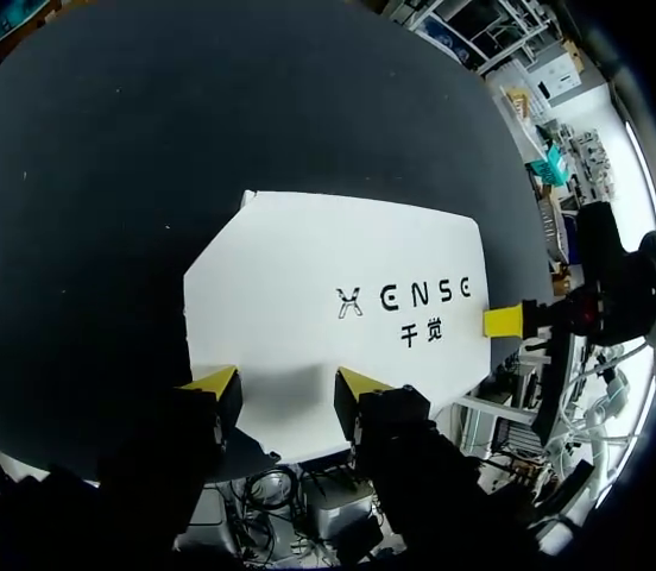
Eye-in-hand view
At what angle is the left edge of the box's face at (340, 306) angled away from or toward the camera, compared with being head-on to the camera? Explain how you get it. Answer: Normal (right, down, forward): [0.43, -0.06, -0.90]
Result: 29° toward
